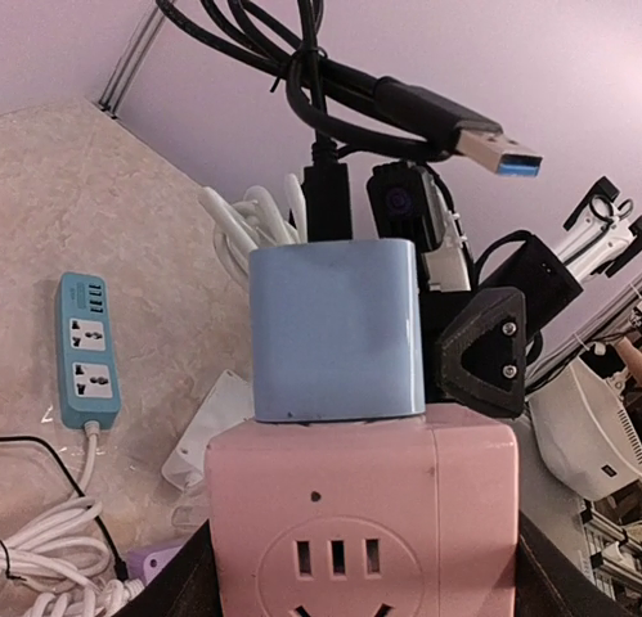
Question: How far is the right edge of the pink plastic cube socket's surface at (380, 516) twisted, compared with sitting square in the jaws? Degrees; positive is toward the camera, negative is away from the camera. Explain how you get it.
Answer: Normal (right, down, forward): x=-0.06, y=-0.15, z=-0.99
Line between the fingertips: x=1.00, y=-0.02, z=-0.09
Result: -2

